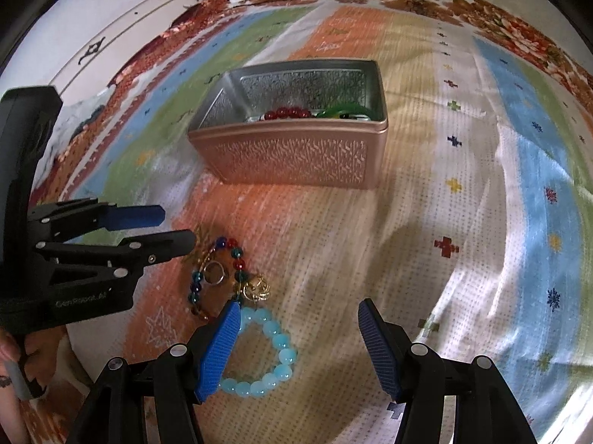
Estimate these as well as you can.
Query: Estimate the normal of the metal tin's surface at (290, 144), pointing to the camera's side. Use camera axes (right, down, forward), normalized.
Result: x=-0.16, y=0.90, z=-0.41
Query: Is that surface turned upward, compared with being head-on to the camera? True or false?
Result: False
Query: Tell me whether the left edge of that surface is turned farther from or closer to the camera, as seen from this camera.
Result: Farther from the camera
